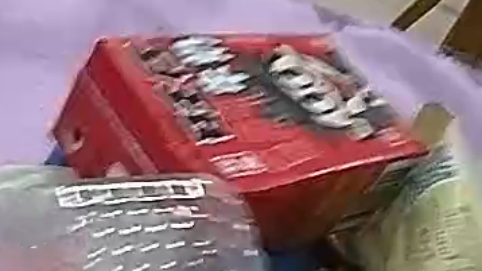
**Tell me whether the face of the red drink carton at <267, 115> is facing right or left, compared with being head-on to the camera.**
right

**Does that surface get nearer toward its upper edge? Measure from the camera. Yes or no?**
no

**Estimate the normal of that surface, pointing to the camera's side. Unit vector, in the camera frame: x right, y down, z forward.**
(0.32, -0.75, -0.57)

